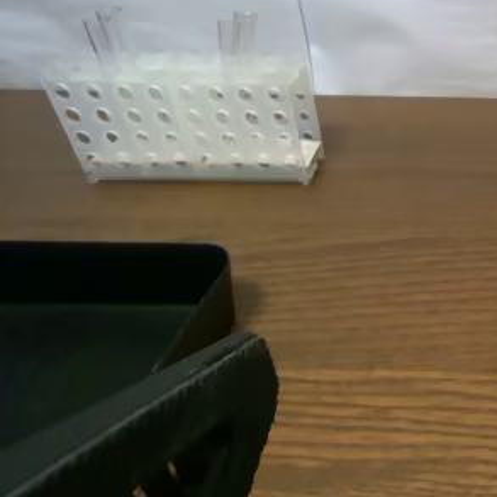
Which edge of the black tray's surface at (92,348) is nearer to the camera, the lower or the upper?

Lower

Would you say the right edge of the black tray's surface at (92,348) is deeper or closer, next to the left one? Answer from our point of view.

Closer

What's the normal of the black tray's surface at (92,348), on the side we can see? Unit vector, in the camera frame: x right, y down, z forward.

[-0.24, -0.78, -0.57]

